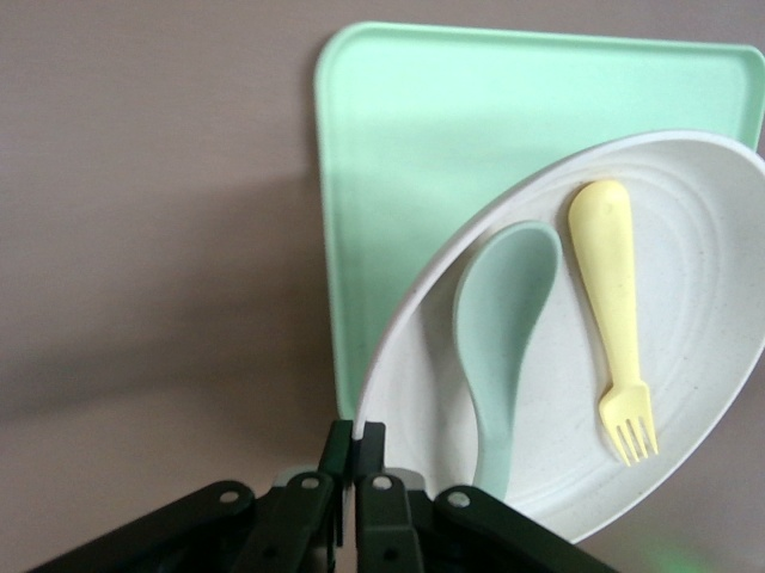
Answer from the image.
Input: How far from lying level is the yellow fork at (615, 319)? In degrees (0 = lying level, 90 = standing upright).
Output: 3 degrees
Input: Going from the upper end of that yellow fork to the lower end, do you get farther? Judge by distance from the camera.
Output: yep
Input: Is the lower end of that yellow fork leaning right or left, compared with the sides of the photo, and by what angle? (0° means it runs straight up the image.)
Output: 7 degrees right
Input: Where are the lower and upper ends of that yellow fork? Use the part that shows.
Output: (634, 466) and (598, 180)
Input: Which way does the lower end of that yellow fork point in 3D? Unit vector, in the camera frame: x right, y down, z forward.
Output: x=0.33, y=0.84, z=0.43
